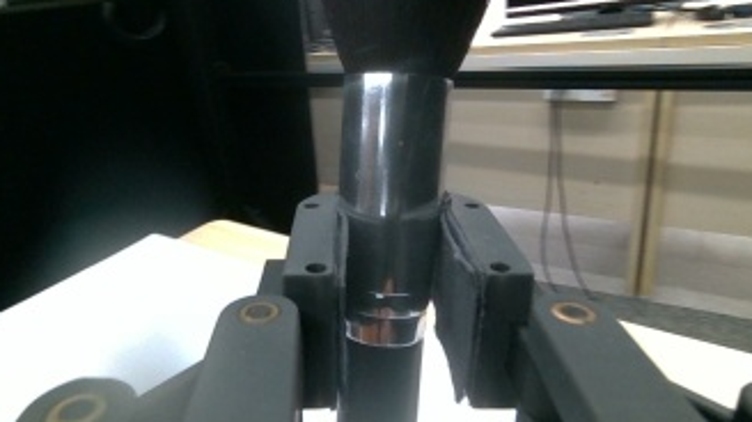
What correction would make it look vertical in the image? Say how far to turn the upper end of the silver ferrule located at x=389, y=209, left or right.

turn it 6 deg left

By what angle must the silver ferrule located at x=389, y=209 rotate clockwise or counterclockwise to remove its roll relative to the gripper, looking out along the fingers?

turn it 5 deg counterclockwise

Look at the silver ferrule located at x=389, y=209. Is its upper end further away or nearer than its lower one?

nearer

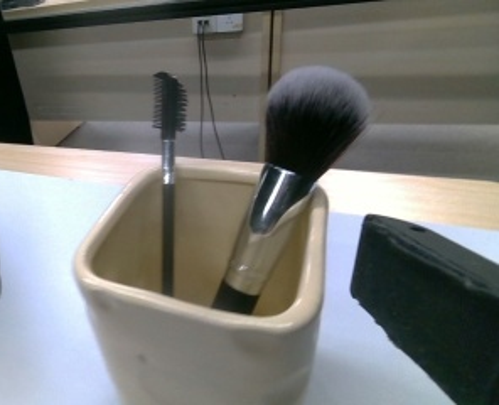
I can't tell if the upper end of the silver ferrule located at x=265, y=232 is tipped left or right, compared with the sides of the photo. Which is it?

right

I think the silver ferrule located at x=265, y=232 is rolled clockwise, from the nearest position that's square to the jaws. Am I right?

yes

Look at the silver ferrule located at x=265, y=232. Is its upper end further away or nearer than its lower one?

nearer

